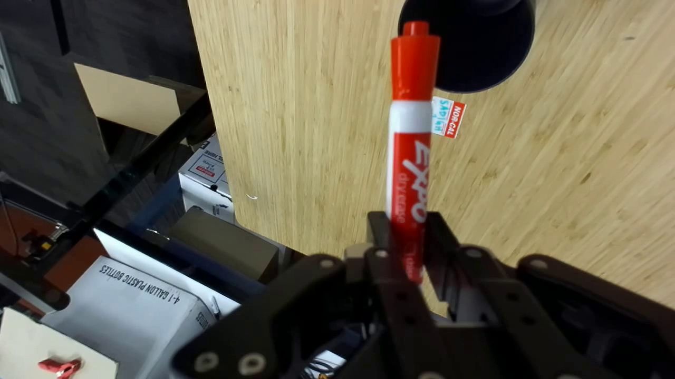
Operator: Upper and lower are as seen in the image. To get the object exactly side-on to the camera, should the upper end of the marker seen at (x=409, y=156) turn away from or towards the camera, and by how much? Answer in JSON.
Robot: {"turn": "away", "degrees": 11}
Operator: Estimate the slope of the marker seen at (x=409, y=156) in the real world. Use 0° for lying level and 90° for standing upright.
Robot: 30°.
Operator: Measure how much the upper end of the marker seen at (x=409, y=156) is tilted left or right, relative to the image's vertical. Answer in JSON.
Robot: {"direction": "right", "degrees": 1}
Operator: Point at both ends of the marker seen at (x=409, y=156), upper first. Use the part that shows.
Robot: (x=410, y=21) and (x=407, y=282)
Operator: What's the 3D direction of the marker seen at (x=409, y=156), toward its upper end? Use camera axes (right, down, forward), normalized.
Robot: [-0.03, -0.97, -0.25]
